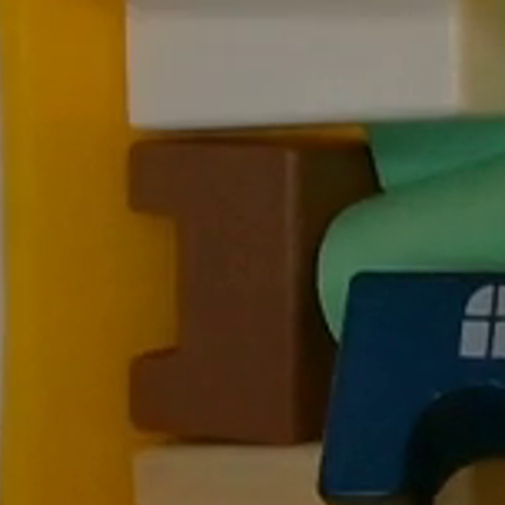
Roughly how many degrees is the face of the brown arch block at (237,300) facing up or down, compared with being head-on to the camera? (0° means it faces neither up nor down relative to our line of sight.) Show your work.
Normal (right, down, forward): x=-0.60, y=0.09, z=-0.80
Result: 8° down

